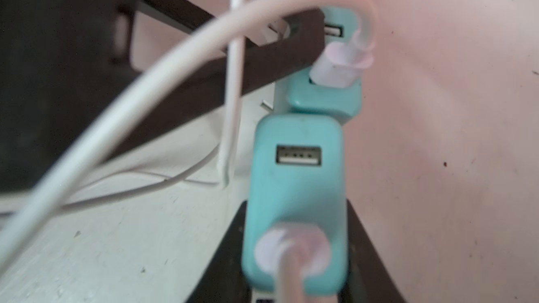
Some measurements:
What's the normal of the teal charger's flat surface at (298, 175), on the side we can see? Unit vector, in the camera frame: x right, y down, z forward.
[-0.05, -0.17, -0.98]

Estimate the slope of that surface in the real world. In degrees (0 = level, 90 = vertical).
1 deg

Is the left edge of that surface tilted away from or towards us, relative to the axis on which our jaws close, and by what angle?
towards by 3 deg

